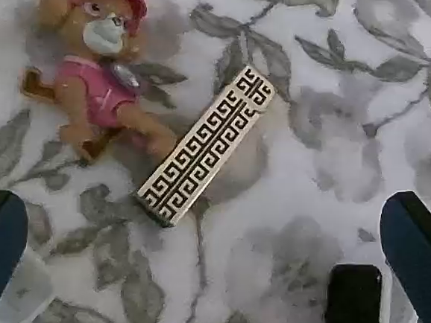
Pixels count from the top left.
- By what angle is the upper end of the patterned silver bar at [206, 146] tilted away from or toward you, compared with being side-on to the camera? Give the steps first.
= Ends: upper [262, 75]; lower [150, 215]
Axis, lower to upper (right, down, forward): (0.57, -0.74, 0.35)
Result: 22 deg away.
